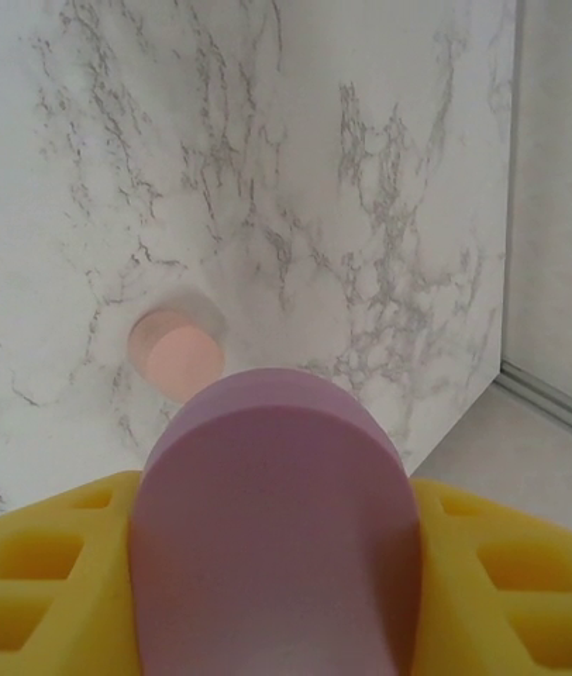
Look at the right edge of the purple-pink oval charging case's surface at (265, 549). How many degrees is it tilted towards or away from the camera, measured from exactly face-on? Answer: 3 deg away from the camera
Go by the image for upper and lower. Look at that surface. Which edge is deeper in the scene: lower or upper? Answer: the lower edge
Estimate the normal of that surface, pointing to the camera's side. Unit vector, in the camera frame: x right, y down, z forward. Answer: [0.08, 0.08, -0.99]
